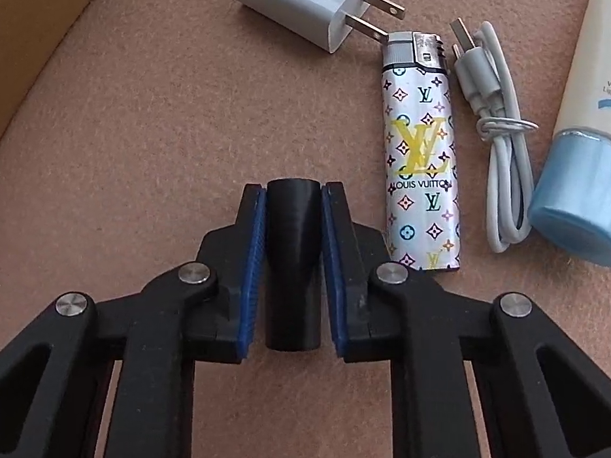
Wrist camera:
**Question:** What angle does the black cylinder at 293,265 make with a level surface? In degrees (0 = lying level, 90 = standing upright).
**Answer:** 8°

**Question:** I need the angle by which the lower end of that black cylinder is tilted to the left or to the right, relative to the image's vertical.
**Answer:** to the left by 1°

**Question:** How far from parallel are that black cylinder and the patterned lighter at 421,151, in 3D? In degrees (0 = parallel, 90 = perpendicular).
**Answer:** 9°

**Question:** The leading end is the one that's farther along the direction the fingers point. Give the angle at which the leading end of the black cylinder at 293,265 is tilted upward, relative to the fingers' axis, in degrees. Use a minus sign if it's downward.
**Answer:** 59

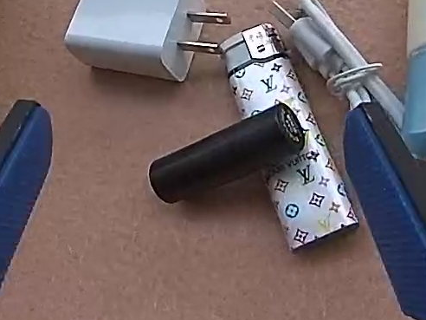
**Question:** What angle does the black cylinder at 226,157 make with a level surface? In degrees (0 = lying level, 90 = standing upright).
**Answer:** 15°

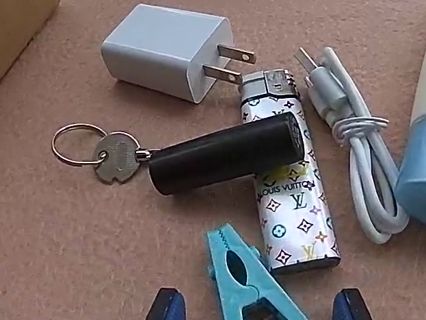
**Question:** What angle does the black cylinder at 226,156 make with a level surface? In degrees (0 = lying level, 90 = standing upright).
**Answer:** 18°

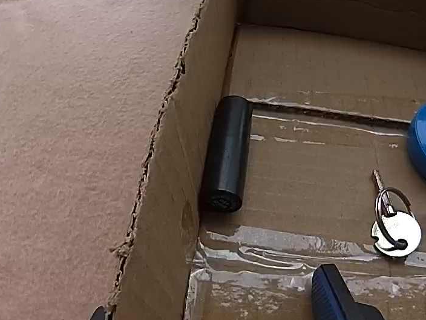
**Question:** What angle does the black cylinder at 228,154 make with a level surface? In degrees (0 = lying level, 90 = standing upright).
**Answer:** 0°

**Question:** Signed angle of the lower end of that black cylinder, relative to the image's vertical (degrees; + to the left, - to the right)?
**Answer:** 9

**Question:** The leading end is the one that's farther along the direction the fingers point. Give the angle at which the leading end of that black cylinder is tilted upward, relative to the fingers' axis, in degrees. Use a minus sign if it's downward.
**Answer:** 39

